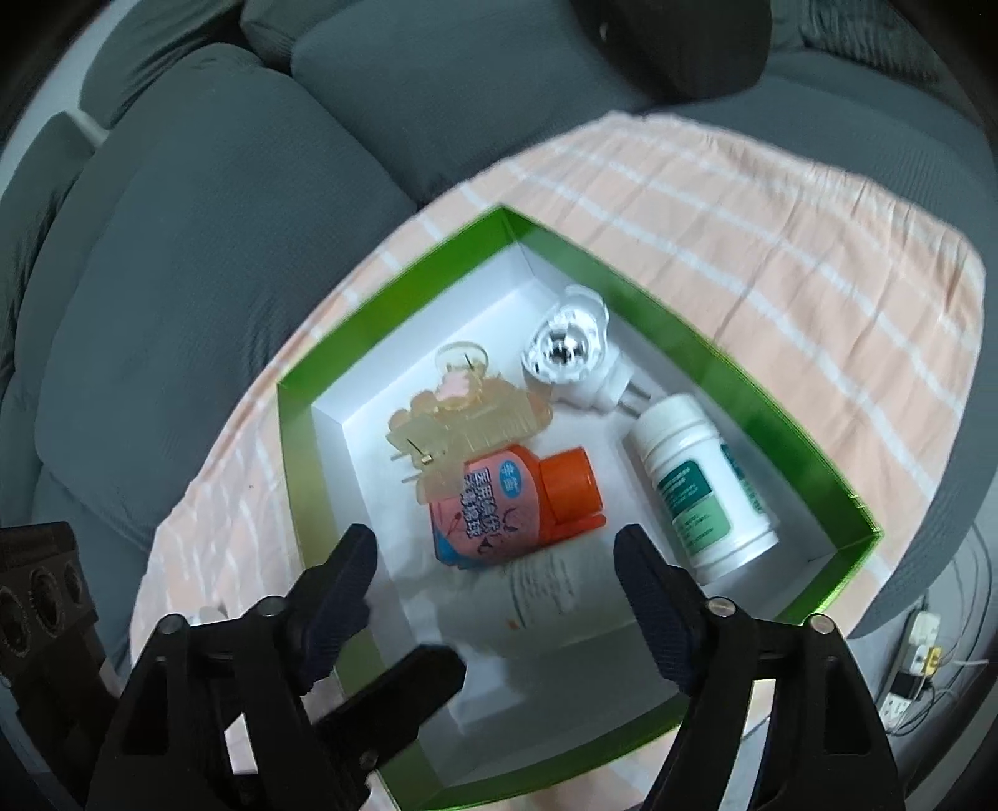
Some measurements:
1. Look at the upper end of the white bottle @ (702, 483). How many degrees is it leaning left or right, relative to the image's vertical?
left by 26 degrees
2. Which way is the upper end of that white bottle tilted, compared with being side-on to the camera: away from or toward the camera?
away from the camera
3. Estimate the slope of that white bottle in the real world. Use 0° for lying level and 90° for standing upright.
3 degrees
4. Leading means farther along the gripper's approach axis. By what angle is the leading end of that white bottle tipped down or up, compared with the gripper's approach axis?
up by 39 degrees
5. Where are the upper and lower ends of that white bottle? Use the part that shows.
(658, 402) and (740, 567)
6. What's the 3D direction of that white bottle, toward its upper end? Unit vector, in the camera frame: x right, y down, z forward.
x=-0.24, y=-0.76, z=0.61
